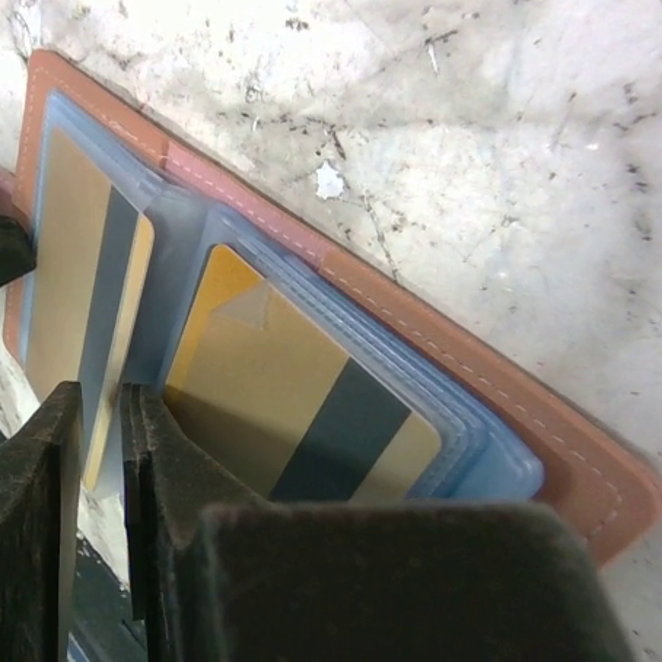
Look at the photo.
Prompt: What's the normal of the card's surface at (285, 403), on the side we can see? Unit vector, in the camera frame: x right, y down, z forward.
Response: x=-0.60, y=0.19, z=-0.78

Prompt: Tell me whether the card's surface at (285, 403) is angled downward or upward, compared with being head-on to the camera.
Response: down

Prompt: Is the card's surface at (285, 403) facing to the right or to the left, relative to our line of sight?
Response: left

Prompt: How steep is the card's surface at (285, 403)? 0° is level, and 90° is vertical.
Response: 4 deg

